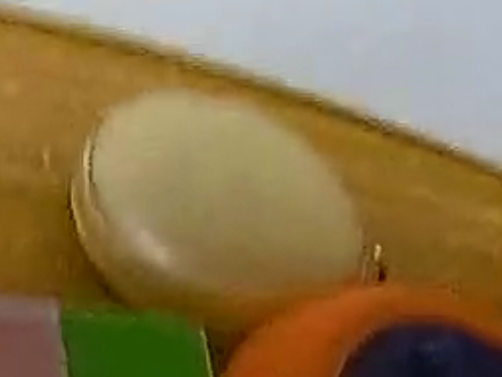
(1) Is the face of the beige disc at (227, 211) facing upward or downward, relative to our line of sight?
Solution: Up.
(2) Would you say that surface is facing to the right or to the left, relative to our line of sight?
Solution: Right.
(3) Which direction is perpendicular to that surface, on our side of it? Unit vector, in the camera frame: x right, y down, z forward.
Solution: x=0.39, y=-0.60, z=-0.70
